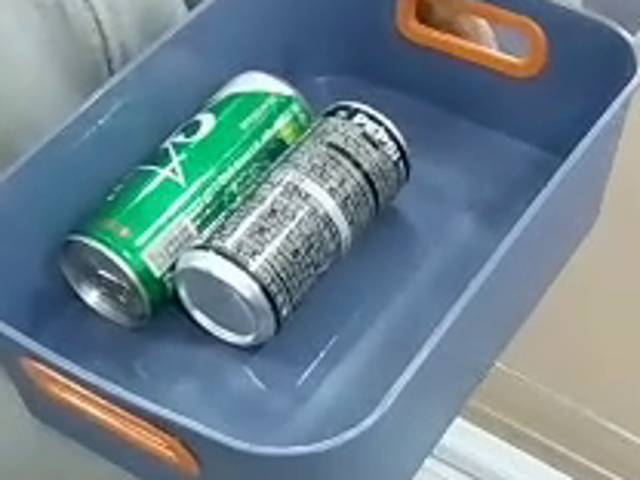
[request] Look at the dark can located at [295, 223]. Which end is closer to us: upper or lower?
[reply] Lower
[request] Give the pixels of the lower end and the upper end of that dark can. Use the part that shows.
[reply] [200, 324] and [392, 124]
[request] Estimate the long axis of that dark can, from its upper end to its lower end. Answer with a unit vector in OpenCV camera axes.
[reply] (-0.58, 0.62, -0.53)
